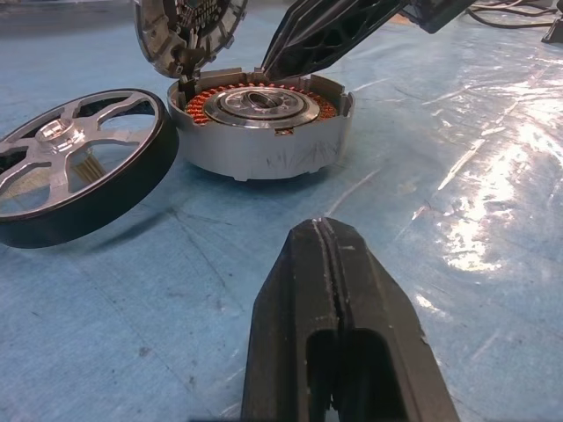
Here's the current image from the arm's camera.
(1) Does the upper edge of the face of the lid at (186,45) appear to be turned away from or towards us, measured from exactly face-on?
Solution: towards
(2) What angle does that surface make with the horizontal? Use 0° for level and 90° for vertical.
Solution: 84 degrees
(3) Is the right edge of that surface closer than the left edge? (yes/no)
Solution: no
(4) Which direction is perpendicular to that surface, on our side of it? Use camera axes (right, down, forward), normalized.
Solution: [0.91, 0.36, -0.19]
